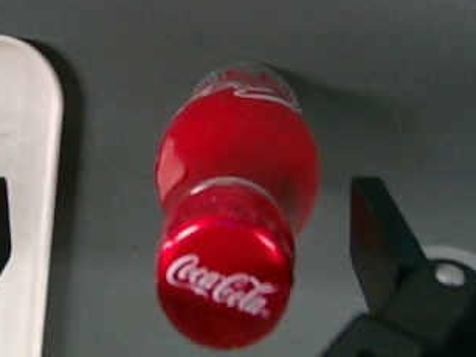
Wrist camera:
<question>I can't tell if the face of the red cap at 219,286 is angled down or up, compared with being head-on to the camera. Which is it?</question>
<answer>Down</answer>
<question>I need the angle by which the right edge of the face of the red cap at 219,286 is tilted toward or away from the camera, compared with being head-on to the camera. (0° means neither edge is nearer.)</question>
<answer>Toward the camera by 3 degrees</answer>
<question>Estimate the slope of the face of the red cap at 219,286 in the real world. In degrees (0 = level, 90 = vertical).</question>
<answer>8 degrees</answer>
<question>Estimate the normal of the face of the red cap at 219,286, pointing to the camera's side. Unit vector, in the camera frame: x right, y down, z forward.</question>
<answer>(-0.02, 0.39, -0.92)</answer>
